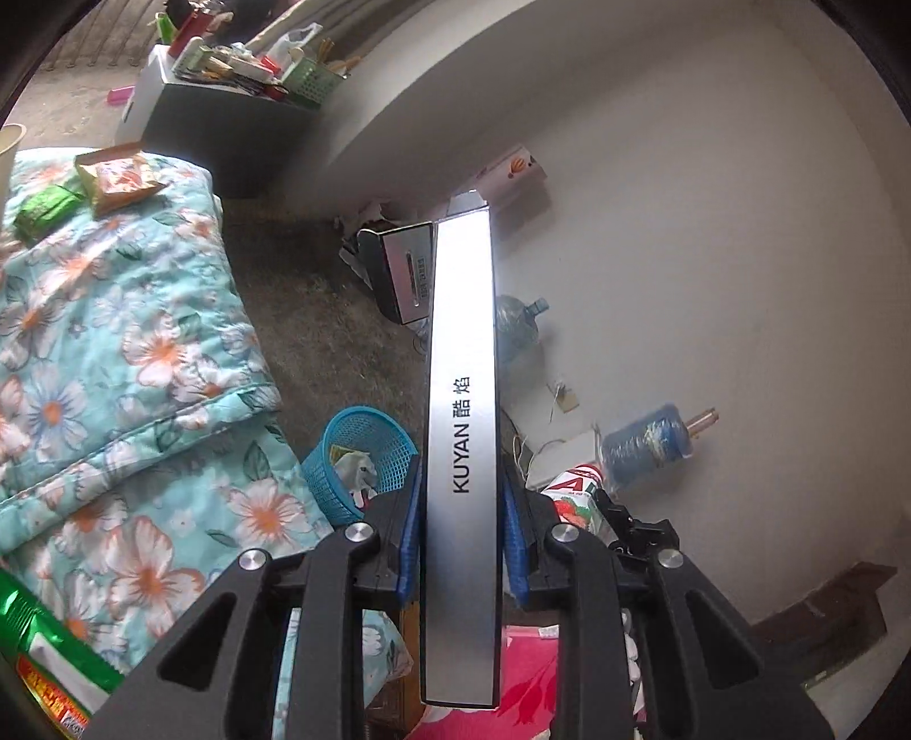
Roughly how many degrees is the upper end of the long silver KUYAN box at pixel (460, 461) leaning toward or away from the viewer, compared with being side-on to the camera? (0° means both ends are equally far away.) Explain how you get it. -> Ends: upper (460, 207); lower (459, 710)
Axis, lower to upper (right, down, forward): x=0.01, y=-0.87, z=0.49
Result: Away by 25 degrees.
